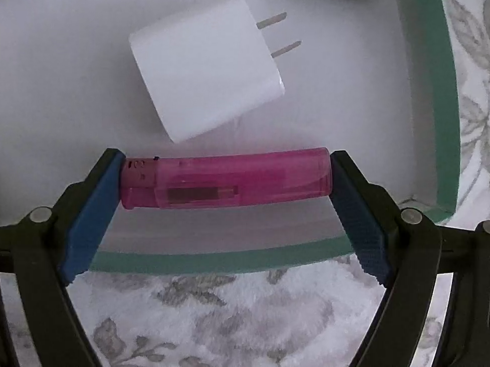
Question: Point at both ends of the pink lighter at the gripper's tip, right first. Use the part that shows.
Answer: (331, 171) and (120, 184)

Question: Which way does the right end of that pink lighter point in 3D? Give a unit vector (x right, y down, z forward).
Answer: [0.99, -0.07, 0.08]

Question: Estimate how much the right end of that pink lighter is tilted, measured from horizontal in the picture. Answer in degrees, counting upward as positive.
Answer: 3

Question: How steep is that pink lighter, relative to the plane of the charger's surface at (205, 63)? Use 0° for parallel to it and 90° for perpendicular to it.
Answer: 2 degrees

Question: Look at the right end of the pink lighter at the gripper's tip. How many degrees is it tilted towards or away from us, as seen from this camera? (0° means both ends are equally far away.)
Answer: away from us by 1 degree

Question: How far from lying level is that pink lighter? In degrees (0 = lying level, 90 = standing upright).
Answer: 1 degree

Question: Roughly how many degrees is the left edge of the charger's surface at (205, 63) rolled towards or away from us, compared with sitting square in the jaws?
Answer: towards us by 3 degrees

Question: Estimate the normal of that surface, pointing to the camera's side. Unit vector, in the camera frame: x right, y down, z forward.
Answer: [0.12, 0.25, -0.96]

